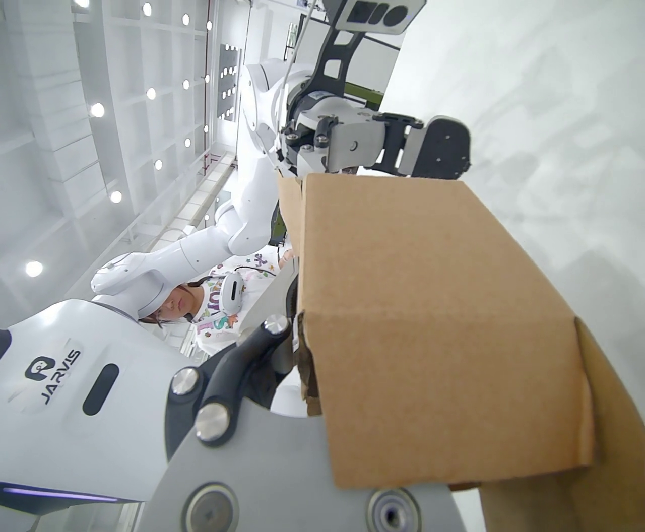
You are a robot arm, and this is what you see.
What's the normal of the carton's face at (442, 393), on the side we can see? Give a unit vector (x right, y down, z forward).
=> (0.04, -0.30, -0.95)
